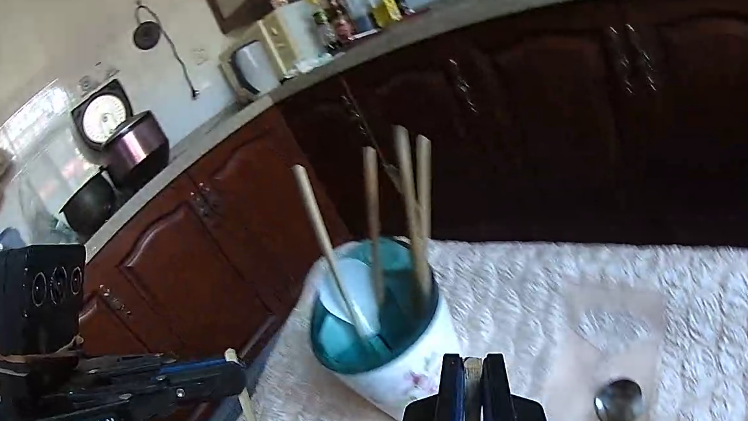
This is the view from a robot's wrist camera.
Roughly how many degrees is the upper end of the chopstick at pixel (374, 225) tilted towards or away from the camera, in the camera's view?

Towards the camera by 6 deg

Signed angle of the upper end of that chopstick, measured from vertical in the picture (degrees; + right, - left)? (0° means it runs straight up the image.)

-4

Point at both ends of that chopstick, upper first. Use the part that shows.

(370, 146) and (380, 305)

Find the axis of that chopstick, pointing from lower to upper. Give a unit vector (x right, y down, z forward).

x=-0.06, y=-1.00, z=-0.06

